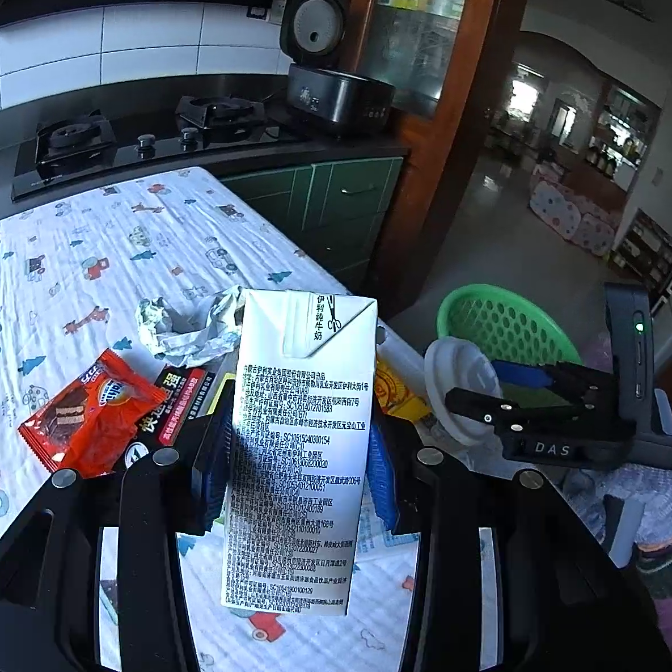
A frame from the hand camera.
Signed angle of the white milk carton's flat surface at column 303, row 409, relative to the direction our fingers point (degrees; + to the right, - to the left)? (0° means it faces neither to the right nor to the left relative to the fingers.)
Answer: -7
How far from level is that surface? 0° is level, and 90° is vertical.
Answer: 32 deg.
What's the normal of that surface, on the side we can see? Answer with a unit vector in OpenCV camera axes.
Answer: [0.02, -0.22, -0.97]
